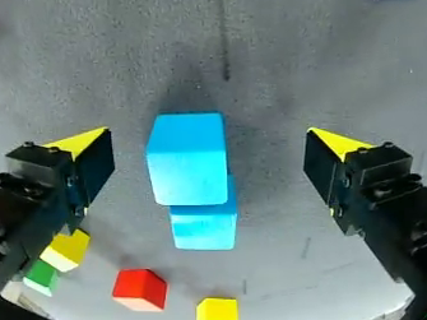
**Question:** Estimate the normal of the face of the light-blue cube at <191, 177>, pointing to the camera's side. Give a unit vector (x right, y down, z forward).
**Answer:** (0.05, 0.57, -0.82)

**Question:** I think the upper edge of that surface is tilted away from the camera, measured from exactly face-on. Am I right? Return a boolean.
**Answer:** False

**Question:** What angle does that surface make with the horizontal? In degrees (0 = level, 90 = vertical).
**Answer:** 4°.

